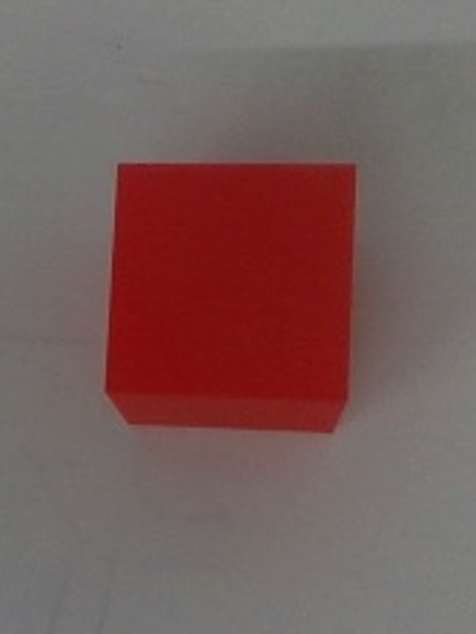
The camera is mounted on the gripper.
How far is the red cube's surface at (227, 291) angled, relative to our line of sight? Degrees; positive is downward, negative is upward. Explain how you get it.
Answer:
Normal (right, down, forward): (-0.03, -0.22, -0.97)
Result: -14
